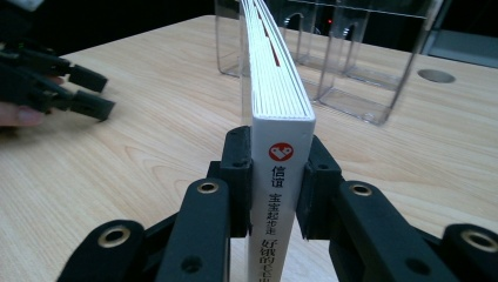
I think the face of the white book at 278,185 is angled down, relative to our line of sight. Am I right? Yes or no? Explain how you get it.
Normal (right, down, forward): [0.03, 0.52, -0.85]
Result: yes
